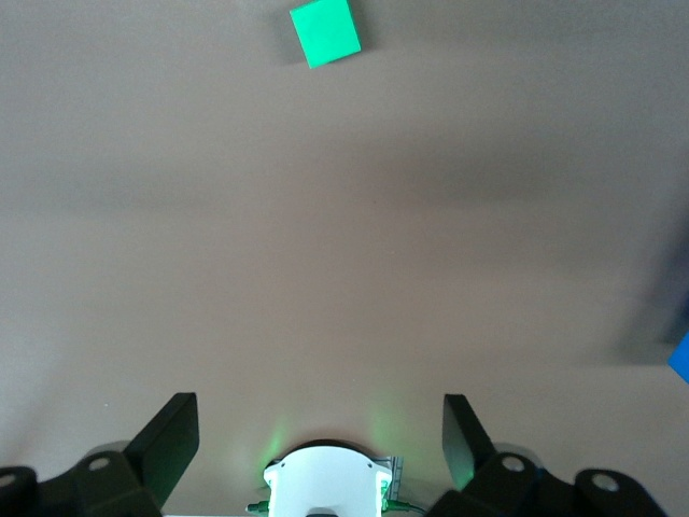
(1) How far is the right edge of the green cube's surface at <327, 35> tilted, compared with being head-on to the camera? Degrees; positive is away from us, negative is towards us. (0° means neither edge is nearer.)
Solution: -4
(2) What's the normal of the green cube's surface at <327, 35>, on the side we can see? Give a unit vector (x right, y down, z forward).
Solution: [-0.04, 0.54, -0.84]
